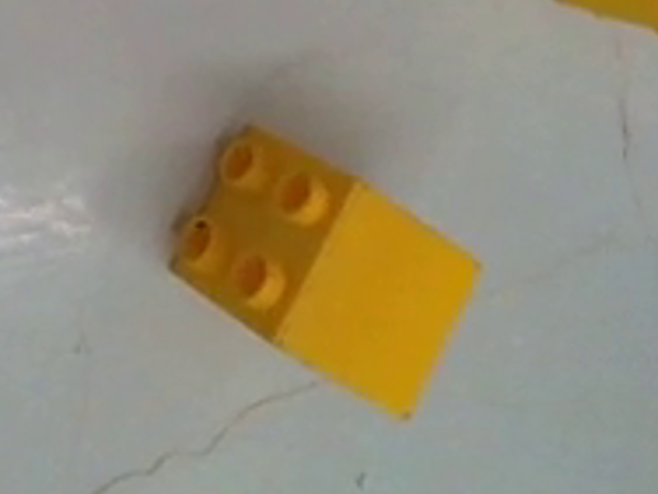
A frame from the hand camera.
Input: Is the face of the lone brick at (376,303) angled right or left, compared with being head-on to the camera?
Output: Right.
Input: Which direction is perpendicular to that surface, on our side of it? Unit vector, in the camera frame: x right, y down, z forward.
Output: x=0.63, y=0.34, z=-0.70
